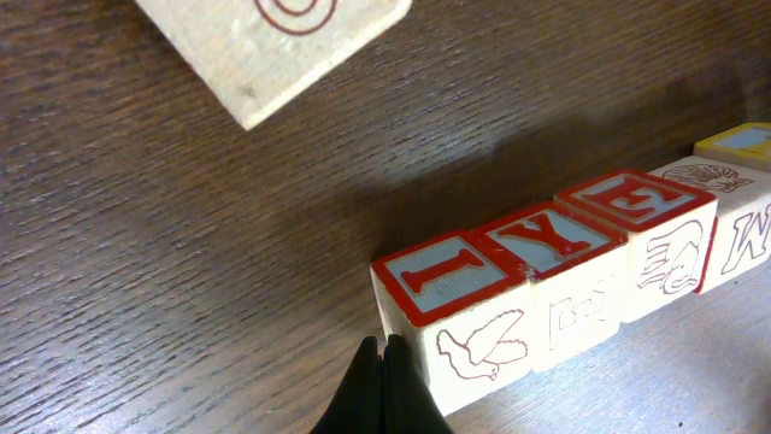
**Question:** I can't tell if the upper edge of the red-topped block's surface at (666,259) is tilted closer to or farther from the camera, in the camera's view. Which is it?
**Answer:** Closer to the camera

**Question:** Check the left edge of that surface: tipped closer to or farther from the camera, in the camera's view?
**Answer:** Closer to the camera

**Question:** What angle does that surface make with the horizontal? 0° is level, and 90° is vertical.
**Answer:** 0 degrees

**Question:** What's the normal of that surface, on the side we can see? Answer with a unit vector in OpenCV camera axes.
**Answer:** (0.35, 0.37, -0.86)

